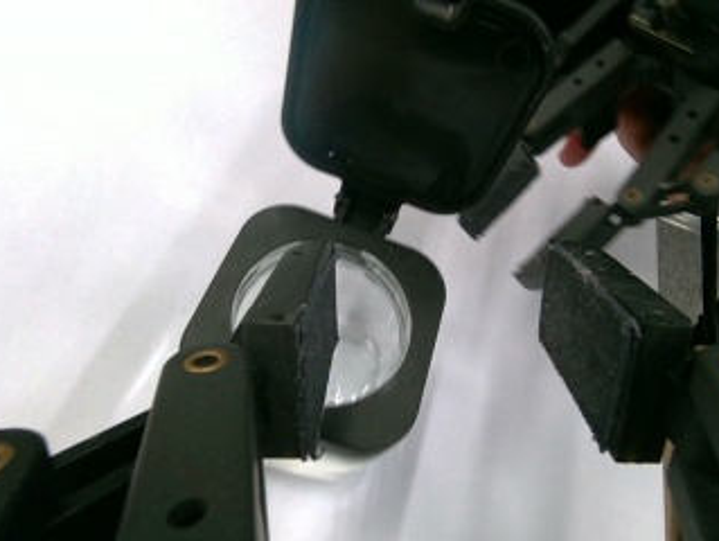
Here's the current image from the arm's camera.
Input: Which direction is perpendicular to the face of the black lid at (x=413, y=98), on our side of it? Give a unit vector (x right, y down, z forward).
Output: [-0.27, 0.68, -0.68]
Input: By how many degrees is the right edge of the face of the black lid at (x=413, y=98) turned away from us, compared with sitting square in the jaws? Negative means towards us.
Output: -13
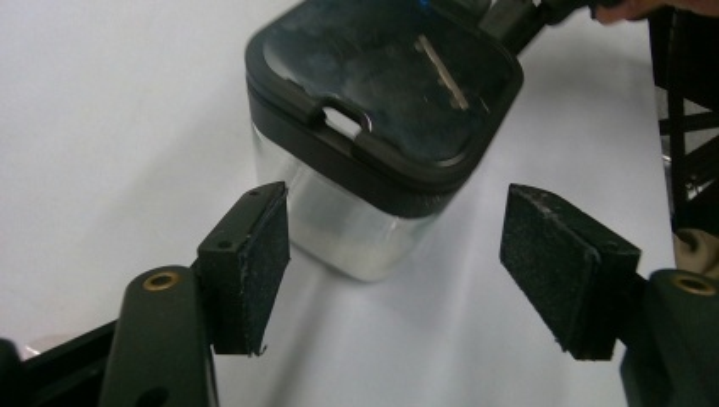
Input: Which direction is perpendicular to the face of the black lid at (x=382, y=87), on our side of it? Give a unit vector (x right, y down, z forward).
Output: [0.19, -0.49, -0.85]
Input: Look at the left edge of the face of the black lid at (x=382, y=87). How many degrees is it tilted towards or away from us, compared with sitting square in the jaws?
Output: Towards by 11°.
